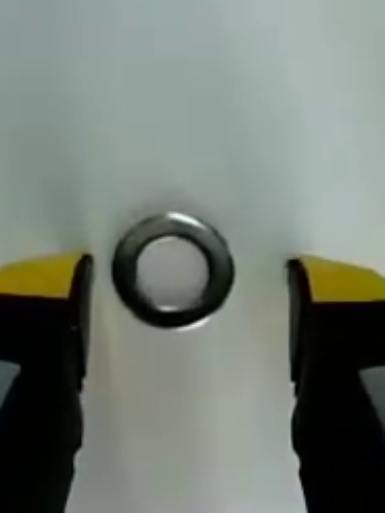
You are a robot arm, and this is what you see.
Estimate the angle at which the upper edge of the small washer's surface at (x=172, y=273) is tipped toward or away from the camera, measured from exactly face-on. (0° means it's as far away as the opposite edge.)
7° toward the camera
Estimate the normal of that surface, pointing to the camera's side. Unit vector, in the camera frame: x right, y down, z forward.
x=0.02, y=0.09, z=-1.00
